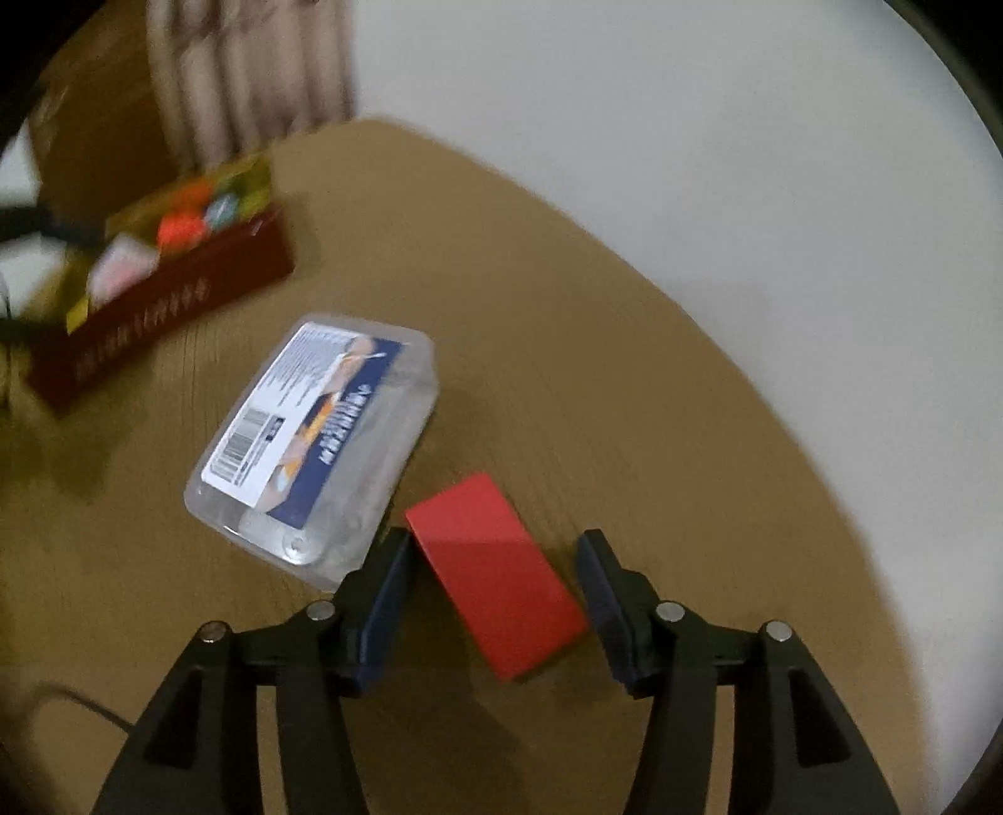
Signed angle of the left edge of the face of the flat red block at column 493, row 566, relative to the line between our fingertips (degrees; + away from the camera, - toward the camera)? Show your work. Normal (right, down, forward): x=0.07, y=-0.60, z=-0.80
Line between the fingertips: x=1.00, y=0.00, z=0.02
Result: -3
